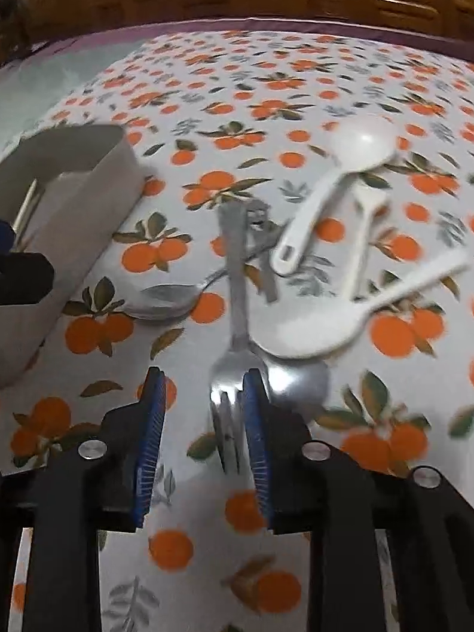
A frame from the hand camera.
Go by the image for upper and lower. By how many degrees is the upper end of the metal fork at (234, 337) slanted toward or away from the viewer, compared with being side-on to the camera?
away by 33°
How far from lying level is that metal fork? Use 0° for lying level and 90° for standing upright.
1°
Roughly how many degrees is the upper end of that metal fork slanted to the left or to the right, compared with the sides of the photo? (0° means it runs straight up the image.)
right by 3°
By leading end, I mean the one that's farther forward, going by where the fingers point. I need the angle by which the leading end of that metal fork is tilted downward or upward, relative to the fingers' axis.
up by 39°
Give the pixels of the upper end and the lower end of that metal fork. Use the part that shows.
(240, 201) and (225, 471)
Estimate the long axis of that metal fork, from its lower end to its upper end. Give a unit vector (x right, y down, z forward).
[0.04, -0.85, 0.53]
